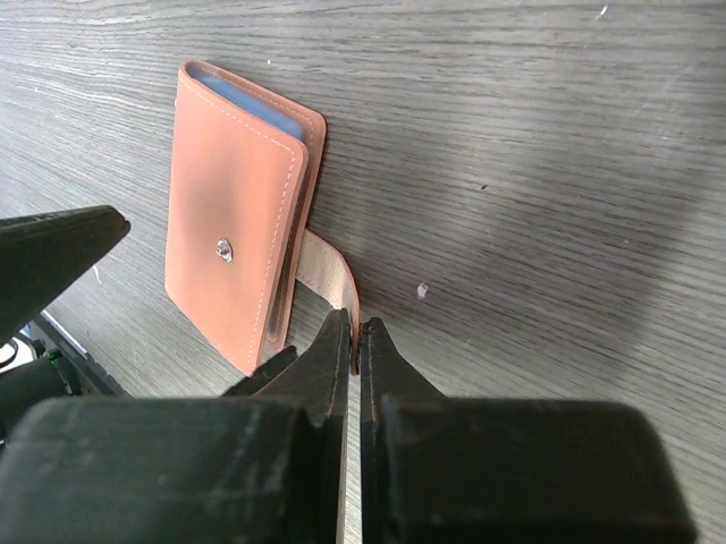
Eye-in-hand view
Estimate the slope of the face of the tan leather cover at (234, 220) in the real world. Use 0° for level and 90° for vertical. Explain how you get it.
Normal (right, down, forward): (-0.65, 0.24, -0.72)
Up: (-0.63, 0.27, -0.73)
Result: 2 degrees
